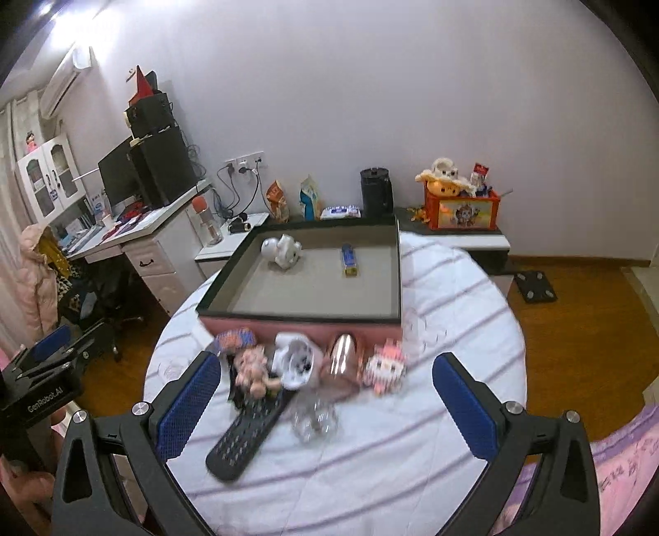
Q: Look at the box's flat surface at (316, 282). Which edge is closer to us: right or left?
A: right
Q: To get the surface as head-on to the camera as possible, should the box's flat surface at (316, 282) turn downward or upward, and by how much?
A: turn it 49° down
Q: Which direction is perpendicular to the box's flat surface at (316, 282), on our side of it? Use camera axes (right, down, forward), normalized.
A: [-0.17, -0.77, -0.61]
